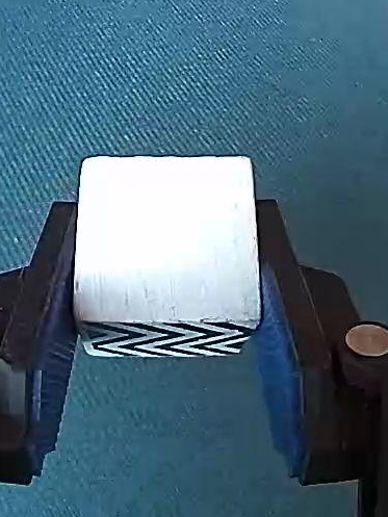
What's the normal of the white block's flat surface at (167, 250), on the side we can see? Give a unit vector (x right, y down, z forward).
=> (0.07, -0.29, -0.96)
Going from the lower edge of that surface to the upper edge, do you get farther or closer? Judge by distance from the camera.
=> farther
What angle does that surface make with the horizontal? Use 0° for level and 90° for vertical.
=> 11 degrees
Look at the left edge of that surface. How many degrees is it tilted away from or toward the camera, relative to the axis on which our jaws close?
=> toward the camera by 1 degree
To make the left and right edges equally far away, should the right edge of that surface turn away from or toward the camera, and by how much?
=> turn it toward the camera by 2 degrees
